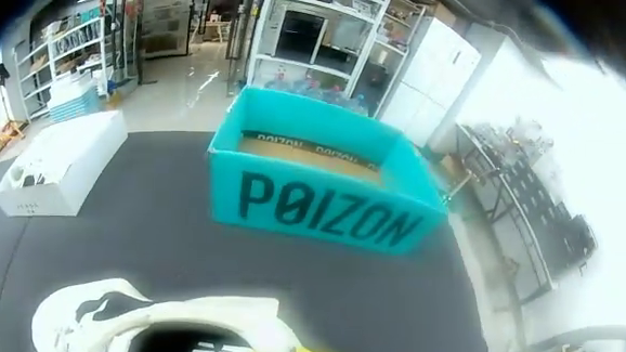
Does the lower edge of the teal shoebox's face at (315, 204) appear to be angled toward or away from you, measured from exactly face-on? Away from me.
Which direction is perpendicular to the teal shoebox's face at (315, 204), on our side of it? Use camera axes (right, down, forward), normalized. [0.02, 0.63, -0.78]
